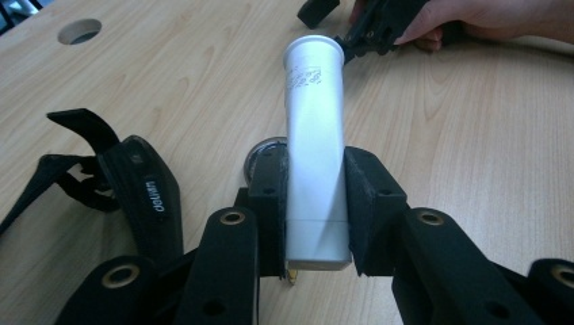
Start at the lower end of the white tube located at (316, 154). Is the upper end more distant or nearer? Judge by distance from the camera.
More distant
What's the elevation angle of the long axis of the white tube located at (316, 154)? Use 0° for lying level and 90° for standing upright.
7 deg
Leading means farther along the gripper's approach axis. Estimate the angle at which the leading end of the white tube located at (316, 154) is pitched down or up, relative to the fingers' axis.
Up by 48 deg
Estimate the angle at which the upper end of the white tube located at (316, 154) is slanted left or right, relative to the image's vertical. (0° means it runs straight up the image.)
Left by 1 deg
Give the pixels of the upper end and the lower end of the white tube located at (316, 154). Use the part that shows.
(315, 35) and (317, 269)
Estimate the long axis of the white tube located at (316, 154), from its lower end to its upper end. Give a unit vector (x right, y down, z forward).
[0.03, -0.91, 0.42]
